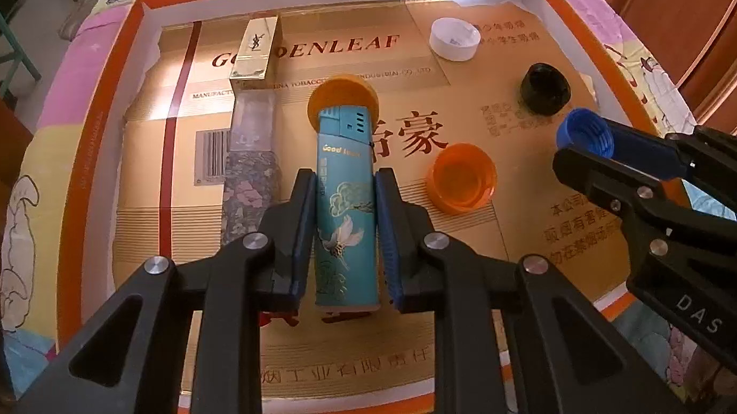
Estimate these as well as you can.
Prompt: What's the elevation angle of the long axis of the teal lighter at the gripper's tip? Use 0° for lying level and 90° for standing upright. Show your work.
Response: Ends: upper (345,105); lower (345,312)
Axis, lower to upper (right, down, forward): [-0.03, -0.96, 0.26]
Up: [0.08, -0.35, -0.94]
Result: 5°.

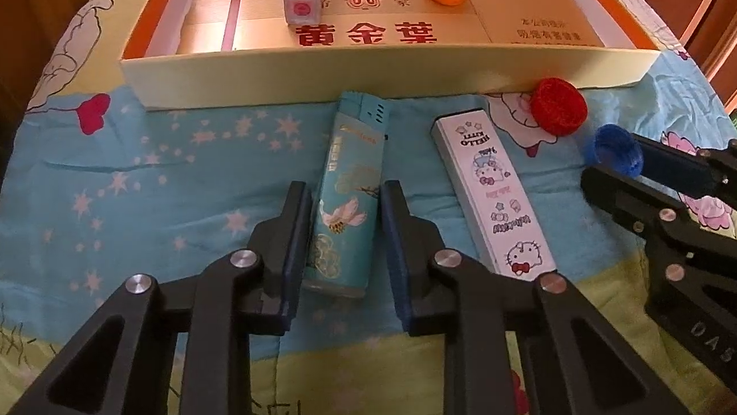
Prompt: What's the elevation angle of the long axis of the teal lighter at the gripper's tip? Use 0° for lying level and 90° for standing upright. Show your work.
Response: Ends: upper (361,93); lower (336,296)
Axis, lower to upper (right, down, forward): [0.09, -0.94, 0.32]
Up: [0.11, -0.37, -0.92]
Result: 3°.

